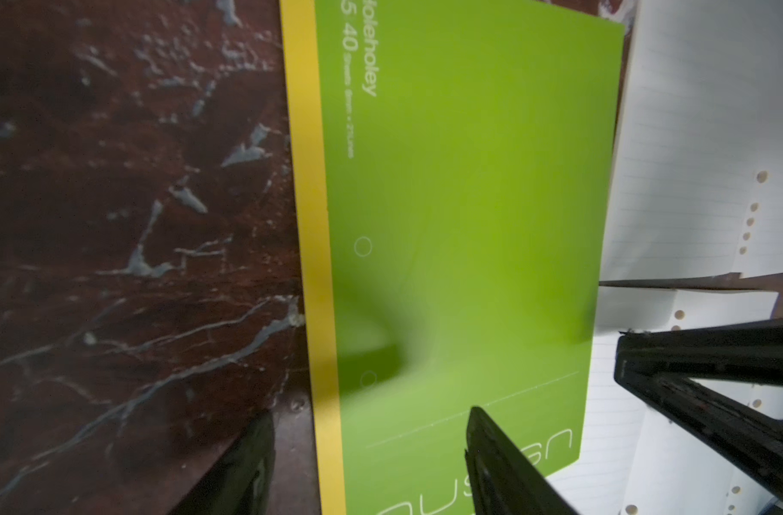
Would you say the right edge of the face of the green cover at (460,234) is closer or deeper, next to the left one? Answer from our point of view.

deeper

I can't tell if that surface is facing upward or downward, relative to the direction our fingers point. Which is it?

up

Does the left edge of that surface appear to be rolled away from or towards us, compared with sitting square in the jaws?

towards

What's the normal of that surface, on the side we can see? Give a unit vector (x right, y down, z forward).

[0.42, 0.16, -0.89]

